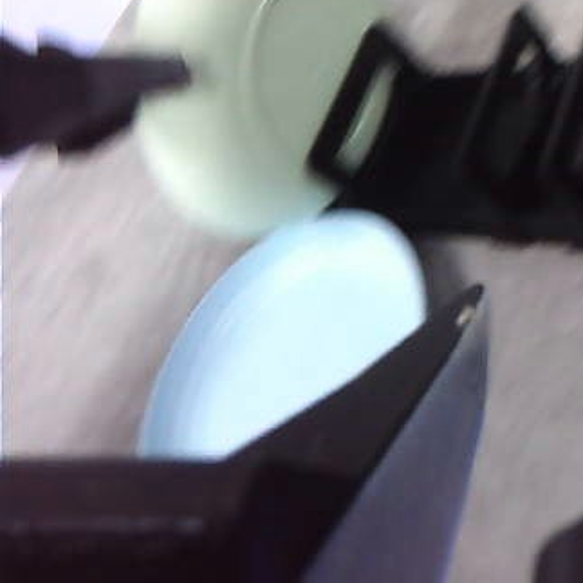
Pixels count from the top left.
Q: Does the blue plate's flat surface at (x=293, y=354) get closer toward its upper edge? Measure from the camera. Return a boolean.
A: false
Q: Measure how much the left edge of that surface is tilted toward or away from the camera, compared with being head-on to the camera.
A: away by 46 deg
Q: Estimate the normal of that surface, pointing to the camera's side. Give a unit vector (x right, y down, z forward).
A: x=-0.68, y=-0.37, z=-0.63
